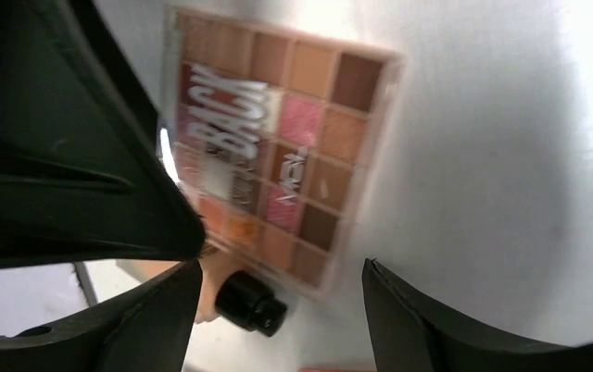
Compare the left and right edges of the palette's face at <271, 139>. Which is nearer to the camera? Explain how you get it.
Normal (right, down, forward): x=-0.53, y=0.18, z=-0.83
Result: right
